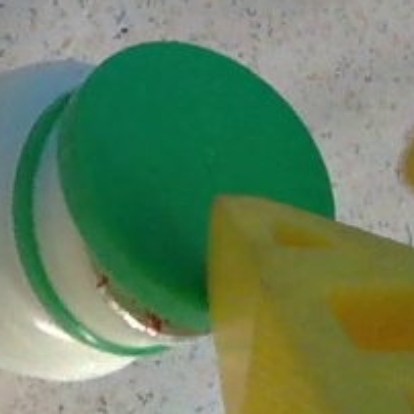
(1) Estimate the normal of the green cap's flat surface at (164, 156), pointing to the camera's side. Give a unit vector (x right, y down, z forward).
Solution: [0.53, -0.36, -0.76]
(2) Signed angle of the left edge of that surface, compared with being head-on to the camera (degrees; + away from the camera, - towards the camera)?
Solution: -33
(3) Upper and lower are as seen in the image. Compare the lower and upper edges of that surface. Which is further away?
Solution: the upper edge
